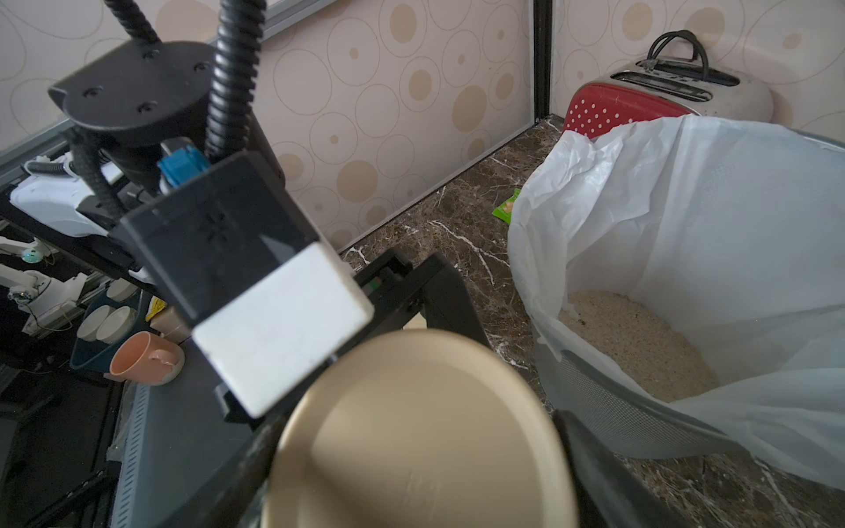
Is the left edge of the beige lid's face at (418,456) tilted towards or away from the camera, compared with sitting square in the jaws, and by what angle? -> Away from the camera by 2 degrees.
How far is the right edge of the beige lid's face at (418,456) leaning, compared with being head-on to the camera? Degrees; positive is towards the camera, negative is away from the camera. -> 3
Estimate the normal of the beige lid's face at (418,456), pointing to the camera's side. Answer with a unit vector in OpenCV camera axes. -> (-0.03, -0.38, -0.93)
